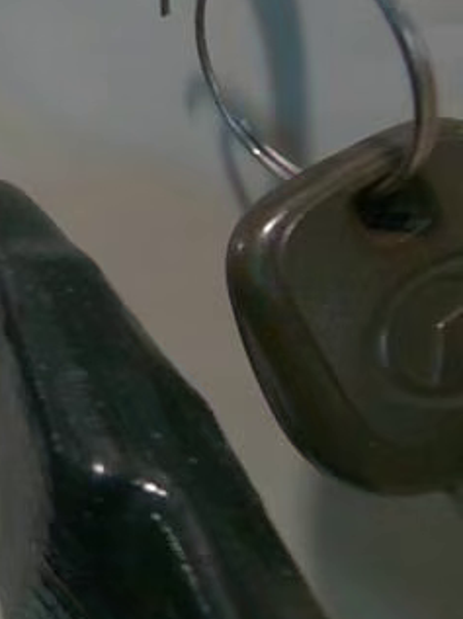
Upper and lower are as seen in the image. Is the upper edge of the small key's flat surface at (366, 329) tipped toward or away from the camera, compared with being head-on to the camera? toward
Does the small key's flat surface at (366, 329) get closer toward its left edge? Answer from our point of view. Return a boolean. true
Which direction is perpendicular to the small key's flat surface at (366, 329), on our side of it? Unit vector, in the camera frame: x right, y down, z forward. (0.45, 0.19, -0.87)
